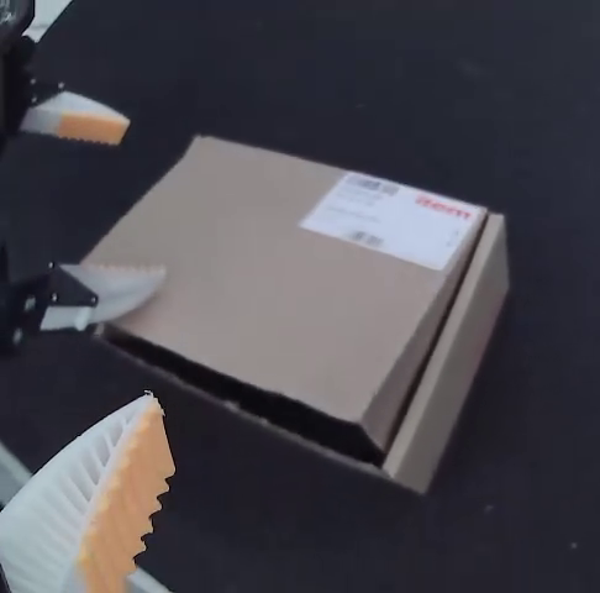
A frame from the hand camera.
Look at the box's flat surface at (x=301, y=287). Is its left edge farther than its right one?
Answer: yep
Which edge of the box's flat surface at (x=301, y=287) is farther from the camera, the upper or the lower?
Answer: upper
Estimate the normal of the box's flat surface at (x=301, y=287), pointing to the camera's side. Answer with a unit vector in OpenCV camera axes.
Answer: (-0.29, -0.52, -0.80)
